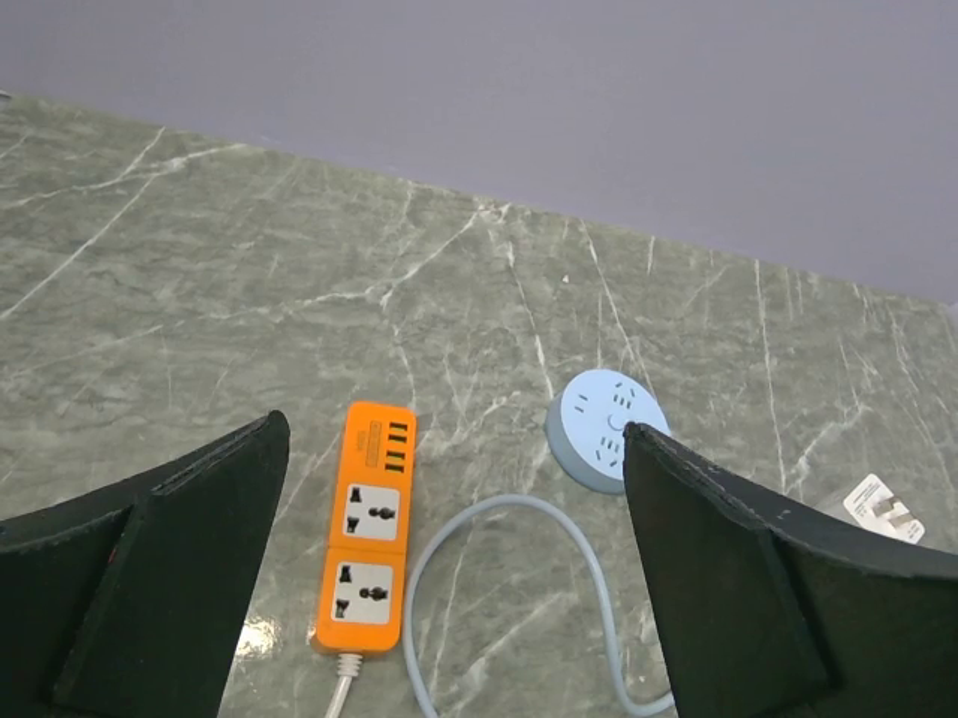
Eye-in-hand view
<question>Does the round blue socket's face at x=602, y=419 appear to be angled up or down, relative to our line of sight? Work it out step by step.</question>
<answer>Normal (right, down, forward): x=0.32, y=-0.51, z=-0.80
Result: Up.</answer>
